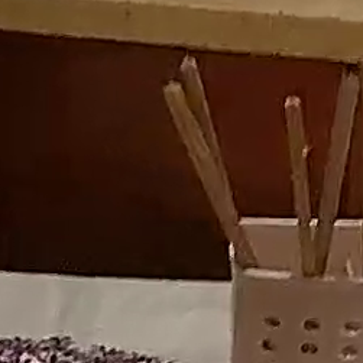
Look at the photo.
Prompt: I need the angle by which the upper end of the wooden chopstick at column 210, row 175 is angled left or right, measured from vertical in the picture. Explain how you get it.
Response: Ends: upper column 170, row 82; lower column 251, row 267
Result: 24 deg left.

